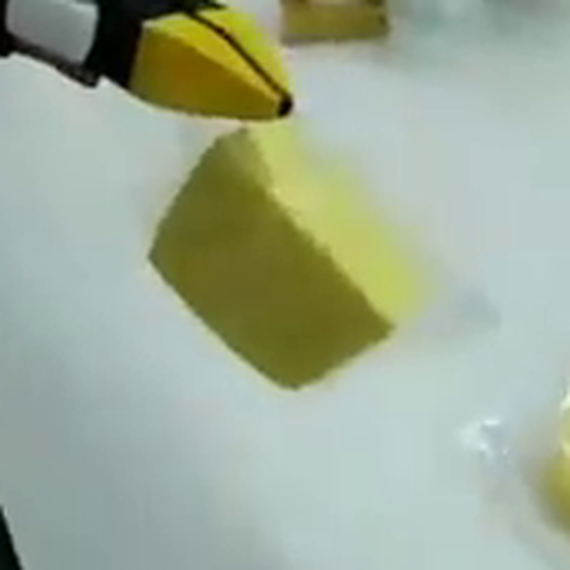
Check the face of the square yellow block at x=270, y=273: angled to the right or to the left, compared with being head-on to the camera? left
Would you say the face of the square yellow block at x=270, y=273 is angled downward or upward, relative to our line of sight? down
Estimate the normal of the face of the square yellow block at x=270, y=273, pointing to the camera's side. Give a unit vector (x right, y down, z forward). (-0.48, 0.43, -0.77)
